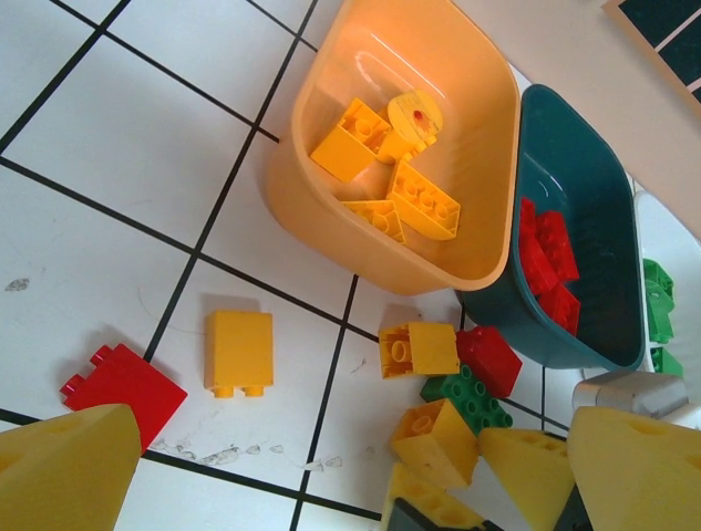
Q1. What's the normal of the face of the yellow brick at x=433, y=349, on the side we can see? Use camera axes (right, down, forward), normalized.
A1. (0.54, -0.31, -0.78)

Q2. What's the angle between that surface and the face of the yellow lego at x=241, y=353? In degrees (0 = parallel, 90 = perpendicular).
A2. 0°

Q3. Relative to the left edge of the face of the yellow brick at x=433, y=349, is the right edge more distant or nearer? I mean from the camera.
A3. more distant

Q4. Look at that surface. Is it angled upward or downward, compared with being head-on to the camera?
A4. up

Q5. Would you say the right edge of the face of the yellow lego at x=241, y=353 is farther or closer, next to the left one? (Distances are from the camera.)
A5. farther

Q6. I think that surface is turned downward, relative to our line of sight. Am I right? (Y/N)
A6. N

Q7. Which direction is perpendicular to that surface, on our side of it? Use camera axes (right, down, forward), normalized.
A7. (0.54, -0.31, -0.79)

